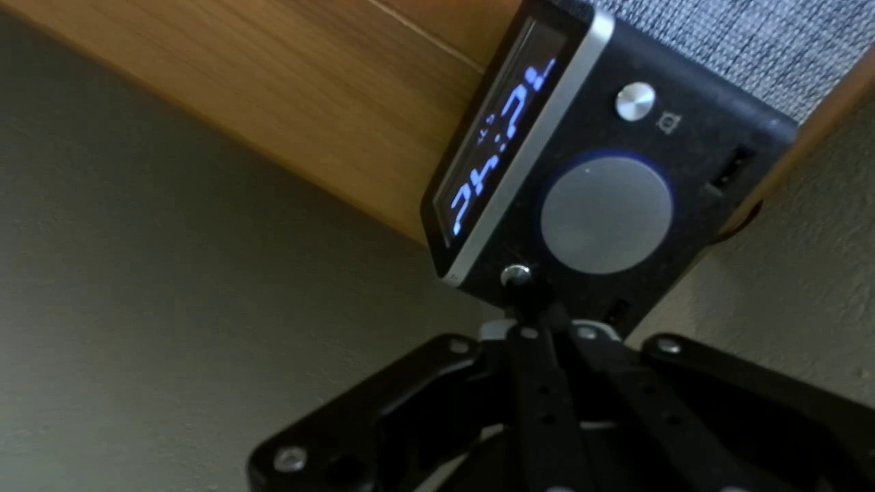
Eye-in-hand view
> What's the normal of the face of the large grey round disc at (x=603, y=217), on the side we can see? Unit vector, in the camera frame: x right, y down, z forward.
(-0.11, 0.42, -0.90)
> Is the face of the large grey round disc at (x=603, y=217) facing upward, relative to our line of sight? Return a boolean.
False
